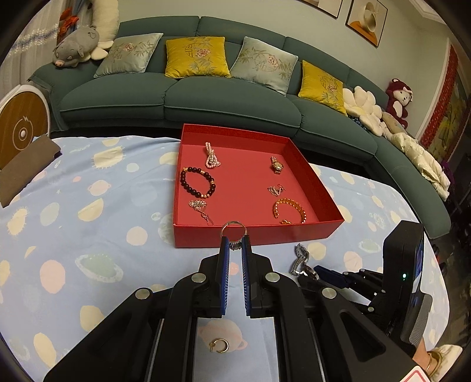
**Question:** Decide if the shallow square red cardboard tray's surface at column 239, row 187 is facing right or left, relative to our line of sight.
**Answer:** right

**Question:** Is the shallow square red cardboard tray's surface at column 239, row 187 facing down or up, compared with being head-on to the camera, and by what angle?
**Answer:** 47 degrees up

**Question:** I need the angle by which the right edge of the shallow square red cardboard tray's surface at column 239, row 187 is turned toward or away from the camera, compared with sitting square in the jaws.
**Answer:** 13 degrees away from the camera

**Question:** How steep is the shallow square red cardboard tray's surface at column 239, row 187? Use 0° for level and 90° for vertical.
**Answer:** 1 degree

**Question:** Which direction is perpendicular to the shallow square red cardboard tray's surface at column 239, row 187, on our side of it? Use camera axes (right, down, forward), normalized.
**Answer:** (0.23, -0.69, -0.68)

